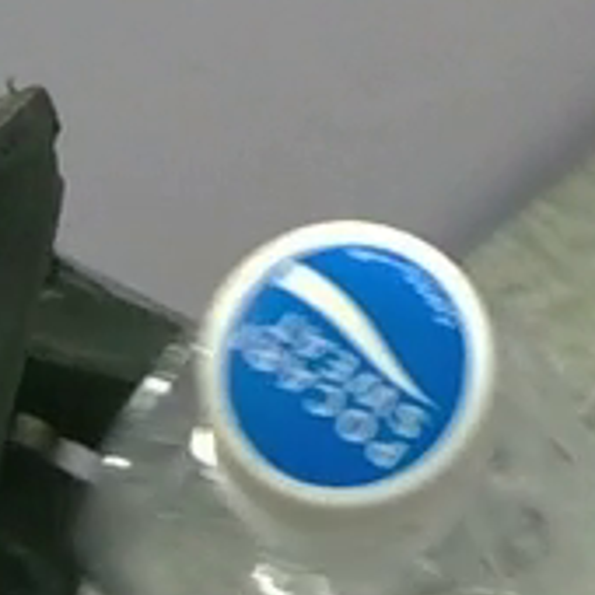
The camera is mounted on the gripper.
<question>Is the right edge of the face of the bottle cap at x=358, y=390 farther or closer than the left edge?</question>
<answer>closer</answer>
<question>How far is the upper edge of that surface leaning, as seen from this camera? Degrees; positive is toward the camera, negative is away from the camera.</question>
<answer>-3</answer>
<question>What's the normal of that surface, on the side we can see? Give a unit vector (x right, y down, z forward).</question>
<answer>(-0.23, -0.11, -0.97)</answer>
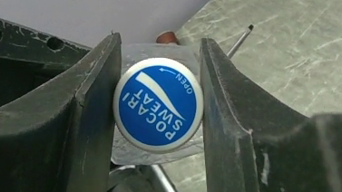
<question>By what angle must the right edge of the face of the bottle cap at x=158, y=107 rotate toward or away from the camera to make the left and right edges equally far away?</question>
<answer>turn it away from the camera by 2°</answer>
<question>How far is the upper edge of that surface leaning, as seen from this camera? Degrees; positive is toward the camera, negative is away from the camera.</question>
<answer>6</answer>
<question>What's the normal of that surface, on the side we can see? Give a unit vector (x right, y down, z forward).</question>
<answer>(-0.01, 0.08, -1.00)</answer>
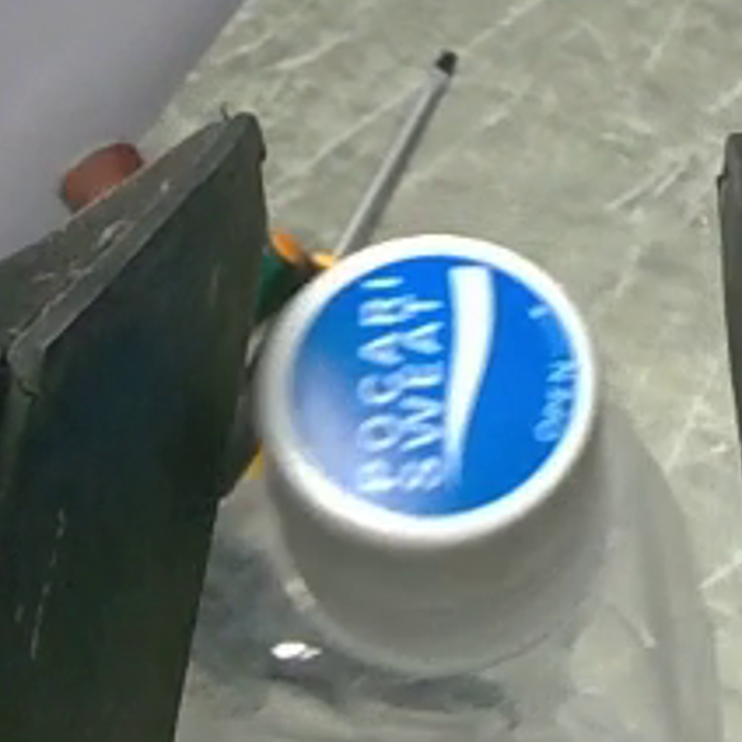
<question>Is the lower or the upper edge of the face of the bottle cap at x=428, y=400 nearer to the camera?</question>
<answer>lower</answer>
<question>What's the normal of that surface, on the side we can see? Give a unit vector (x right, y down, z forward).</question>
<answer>(-0.14, -0.43, -0.89)</answer>
